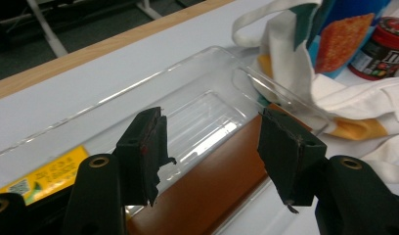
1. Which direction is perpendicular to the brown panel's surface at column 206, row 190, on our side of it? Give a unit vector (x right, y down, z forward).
(0.02, -0.63, -0.78)
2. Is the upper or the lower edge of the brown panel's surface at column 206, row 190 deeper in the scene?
Upper.
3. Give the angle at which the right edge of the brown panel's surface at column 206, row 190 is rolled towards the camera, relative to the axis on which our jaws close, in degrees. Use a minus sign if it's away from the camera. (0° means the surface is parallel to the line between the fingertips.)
1
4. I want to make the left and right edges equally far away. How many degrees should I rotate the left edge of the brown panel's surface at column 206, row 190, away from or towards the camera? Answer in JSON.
{"turn": "away", "degrees": 3}
